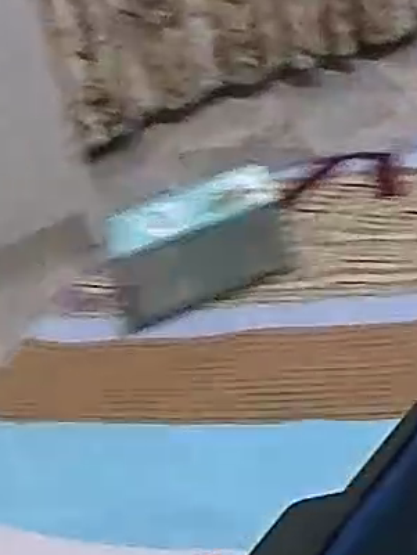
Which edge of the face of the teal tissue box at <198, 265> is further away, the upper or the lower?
lower

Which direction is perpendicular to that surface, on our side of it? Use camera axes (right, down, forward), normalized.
[0.07, 0.34, -0.94]

